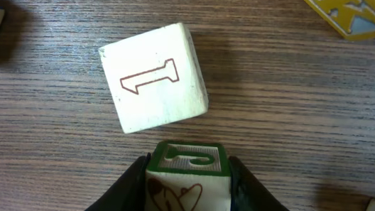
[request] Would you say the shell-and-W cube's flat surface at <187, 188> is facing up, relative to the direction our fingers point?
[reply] Yes.
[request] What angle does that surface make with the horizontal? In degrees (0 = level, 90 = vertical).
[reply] 5°.
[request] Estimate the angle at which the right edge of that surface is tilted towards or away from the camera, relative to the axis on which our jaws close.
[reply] 0°.
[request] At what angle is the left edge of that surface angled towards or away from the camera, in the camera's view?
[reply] 0°.
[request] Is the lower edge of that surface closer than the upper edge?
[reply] No.
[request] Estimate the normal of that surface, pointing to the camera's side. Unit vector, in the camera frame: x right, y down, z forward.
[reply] [0.00, 0.17, -0.98]
